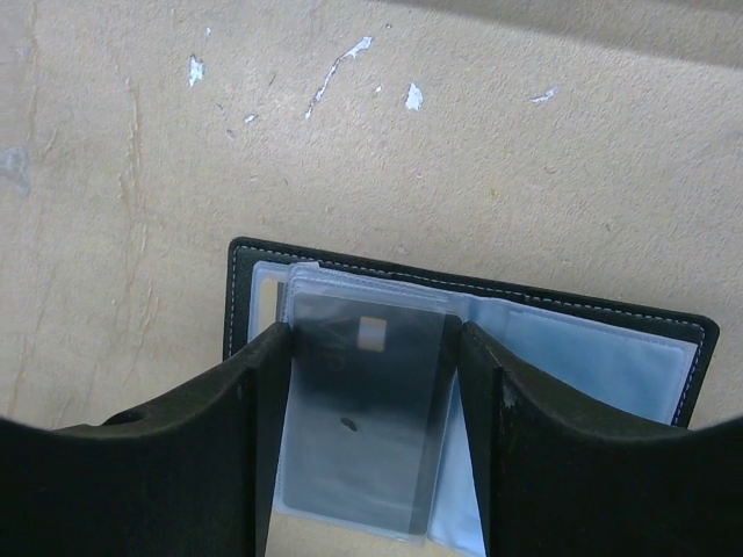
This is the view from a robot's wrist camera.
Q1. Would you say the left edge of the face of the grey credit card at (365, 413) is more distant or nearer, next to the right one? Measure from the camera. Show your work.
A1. Normal (right, down, forward): (-0.14, 0.30, -0.94)
Result: more distant

